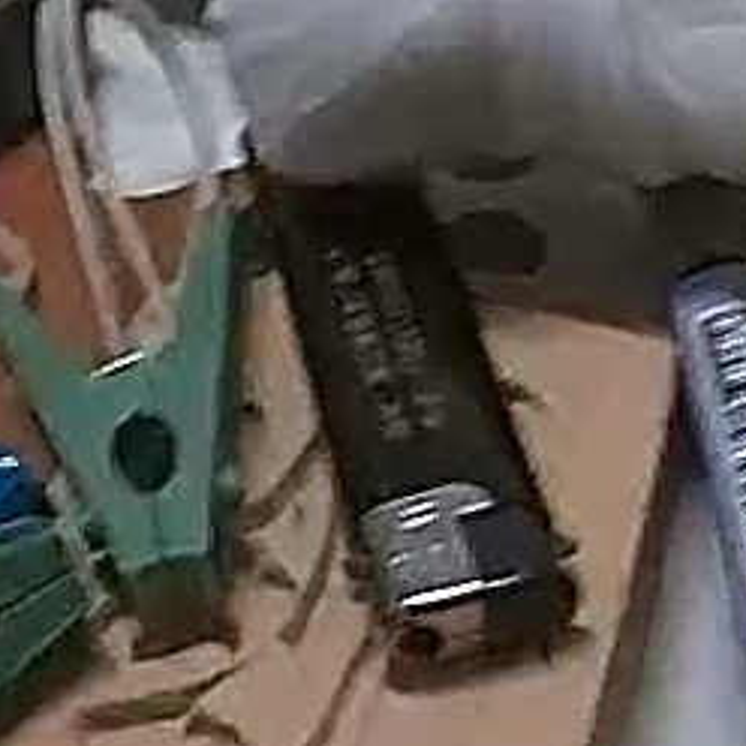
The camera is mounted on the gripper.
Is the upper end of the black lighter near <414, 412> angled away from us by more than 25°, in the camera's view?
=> Yes
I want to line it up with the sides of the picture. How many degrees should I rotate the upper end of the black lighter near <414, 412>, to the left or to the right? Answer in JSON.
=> {"turn": "right", "degrees": 18}
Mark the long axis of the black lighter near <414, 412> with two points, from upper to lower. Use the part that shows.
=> <324, 157> and <494, 671>
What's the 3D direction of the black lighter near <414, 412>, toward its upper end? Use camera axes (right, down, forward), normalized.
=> [-0.23, -0.67, 0.70]
